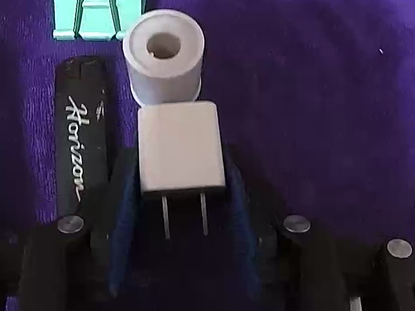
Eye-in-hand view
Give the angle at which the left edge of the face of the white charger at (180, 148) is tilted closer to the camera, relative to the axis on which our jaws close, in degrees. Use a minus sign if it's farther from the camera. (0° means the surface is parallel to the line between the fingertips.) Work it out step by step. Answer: Normal (right, down, forward): (0.08, -0.29, -0.95)
Line between the fingertips: (1.00, -0.01, 0.09)
Result: 0
